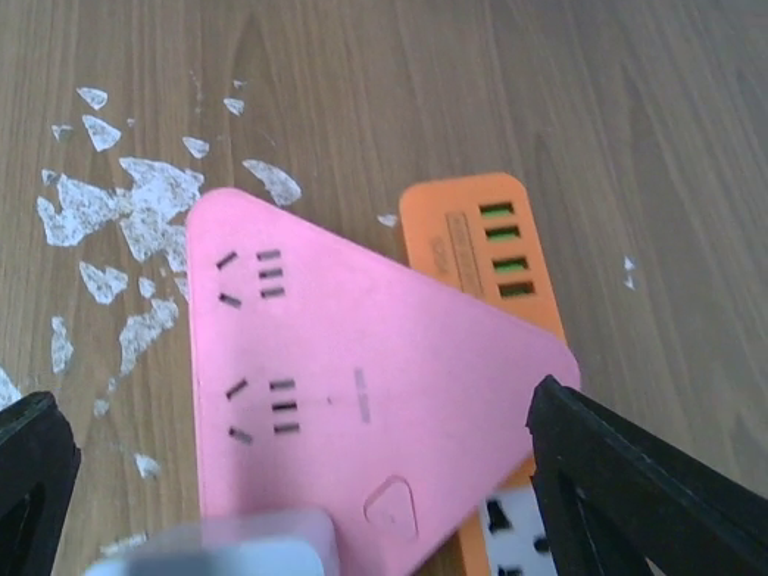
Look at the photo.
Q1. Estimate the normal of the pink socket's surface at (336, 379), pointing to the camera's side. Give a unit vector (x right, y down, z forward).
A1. x=0.06, y=-0.23, z=-0.97

